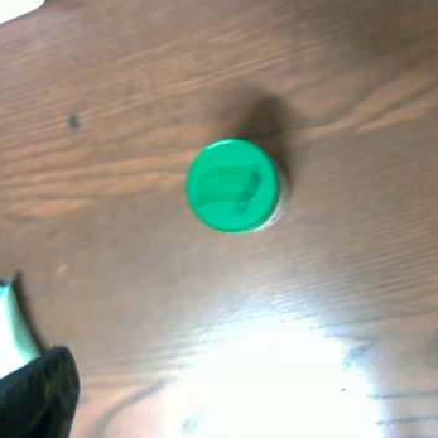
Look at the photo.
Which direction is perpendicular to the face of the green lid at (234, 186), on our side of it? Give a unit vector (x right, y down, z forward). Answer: [-0.25, -0.01, -0.97]
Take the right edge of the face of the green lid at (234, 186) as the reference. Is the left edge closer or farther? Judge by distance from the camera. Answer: Farther.
